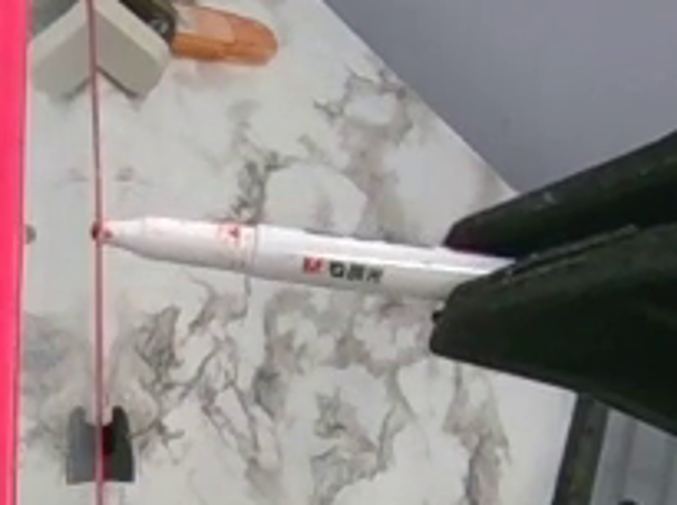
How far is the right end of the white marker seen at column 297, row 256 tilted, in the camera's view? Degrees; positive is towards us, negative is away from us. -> -6
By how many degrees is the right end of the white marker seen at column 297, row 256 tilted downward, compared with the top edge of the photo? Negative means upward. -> 7
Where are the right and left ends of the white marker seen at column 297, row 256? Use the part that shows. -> column 503, row 282 and column 97, row 232
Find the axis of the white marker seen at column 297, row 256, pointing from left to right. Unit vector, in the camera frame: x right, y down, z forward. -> [0.98, 0.14, 0.13]
